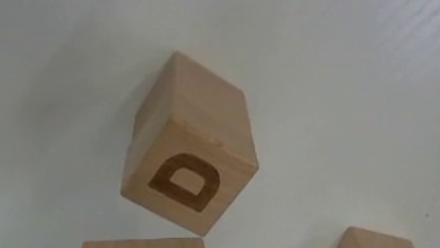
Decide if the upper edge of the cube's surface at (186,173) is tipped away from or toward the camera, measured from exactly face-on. toward
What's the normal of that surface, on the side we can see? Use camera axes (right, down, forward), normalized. (0.04, 0.42, -0.91)
